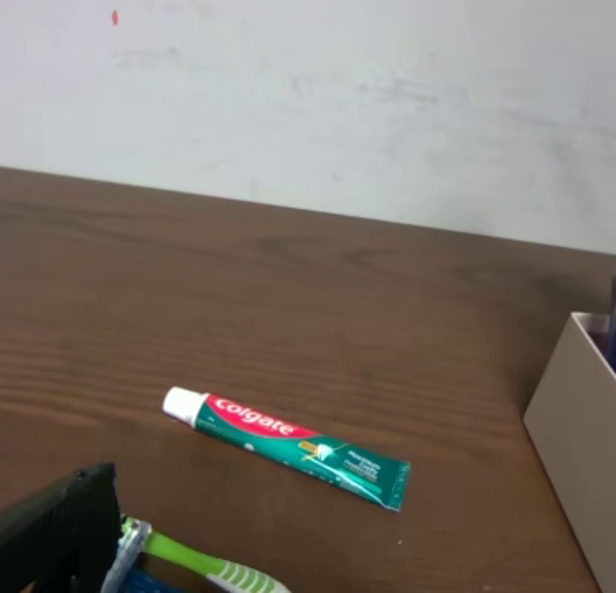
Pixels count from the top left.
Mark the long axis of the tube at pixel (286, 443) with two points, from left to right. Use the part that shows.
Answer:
(165, 397) and (406, 488)
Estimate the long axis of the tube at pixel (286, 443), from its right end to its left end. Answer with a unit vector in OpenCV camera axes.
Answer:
(-0.93, -0.32, 0.20)
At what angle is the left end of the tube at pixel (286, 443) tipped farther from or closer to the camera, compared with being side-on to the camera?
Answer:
Farther from the camera by 8 degrees
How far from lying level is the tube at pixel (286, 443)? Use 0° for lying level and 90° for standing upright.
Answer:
3 degrees
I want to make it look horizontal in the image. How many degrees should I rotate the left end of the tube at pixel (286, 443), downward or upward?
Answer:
Turn it downward by 21 degrees
